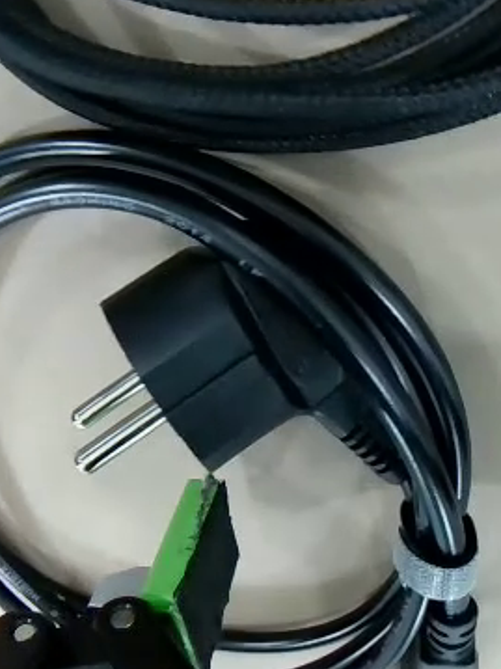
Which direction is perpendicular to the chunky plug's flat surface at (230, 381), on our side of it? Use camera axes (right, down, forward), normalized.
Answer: [0.05, 0.35, -0.94]
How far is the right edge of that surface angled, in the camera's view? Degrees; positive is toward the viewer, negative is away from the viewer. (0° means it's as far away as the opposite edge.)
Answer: -2
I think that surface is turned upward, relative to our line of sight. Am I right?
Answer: Nope.
